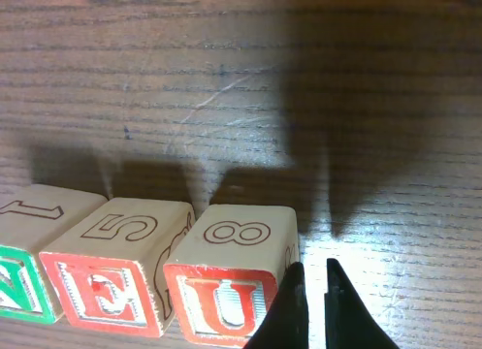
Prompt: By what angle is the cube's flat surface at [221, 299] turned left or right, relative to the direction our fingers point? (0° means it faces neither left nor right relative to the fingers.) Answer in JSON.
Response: {"direction": "left", "degrees": 5}

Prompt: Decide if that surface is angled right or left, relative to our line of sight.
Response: left

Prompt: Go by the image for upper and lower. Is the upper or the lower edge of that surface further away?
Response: lower

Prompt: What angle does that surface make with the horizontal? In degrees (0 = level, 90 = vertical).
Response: 3°

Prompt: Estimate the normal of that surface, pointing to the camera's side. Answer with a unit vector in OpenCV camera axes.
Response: x=-0.27, y=0.39, z=-0.88

